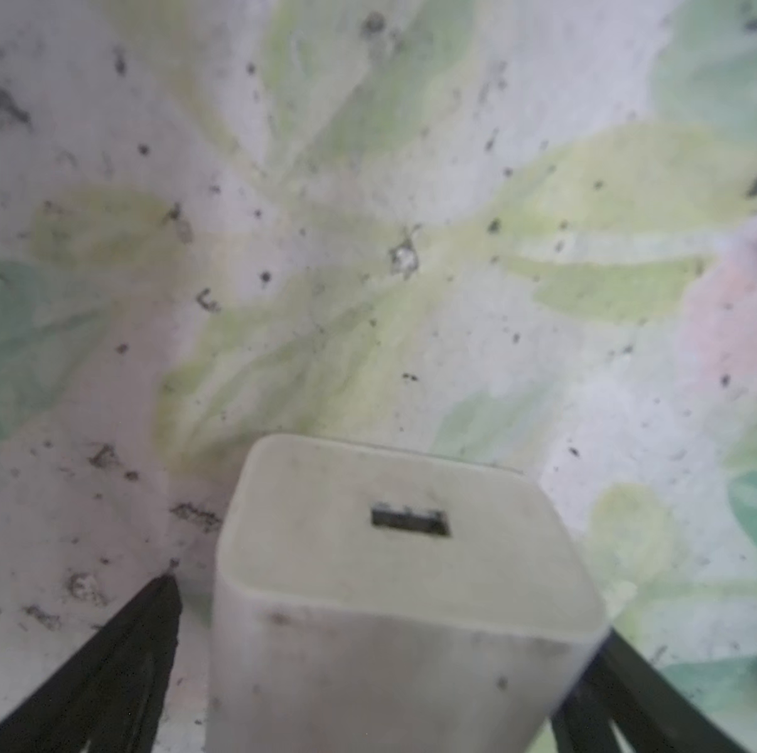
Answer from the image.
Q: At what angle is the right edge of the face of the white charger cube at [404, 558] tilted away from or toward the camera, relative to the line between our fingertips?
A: 11° away
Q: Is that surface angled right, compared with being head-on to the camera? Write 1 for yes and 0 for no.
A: 1
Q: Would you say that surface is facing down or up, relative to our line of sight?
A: Up
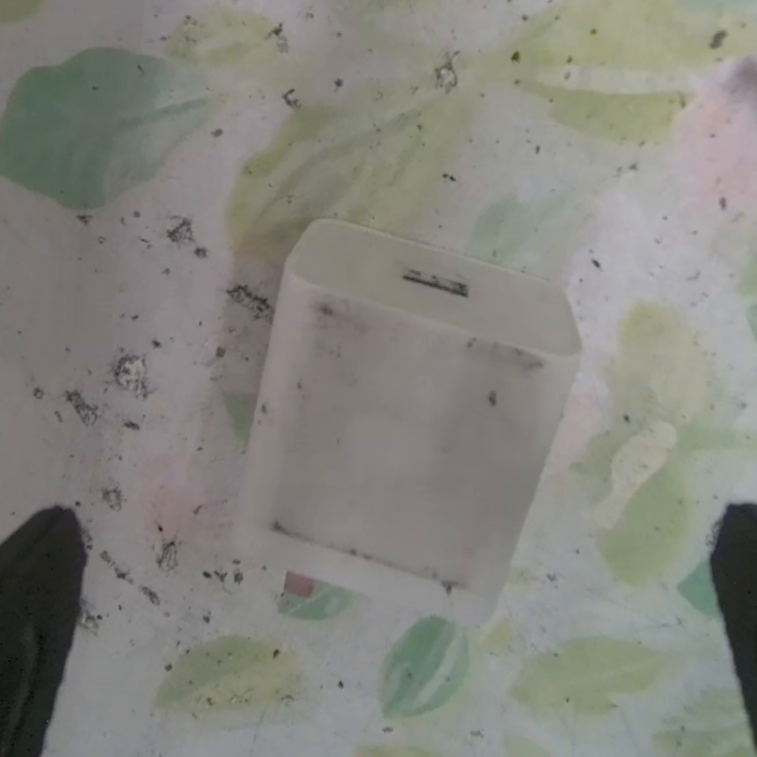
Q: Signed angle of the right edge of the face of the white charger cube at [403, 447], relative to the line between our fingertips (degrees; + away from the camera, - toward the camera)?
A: -5
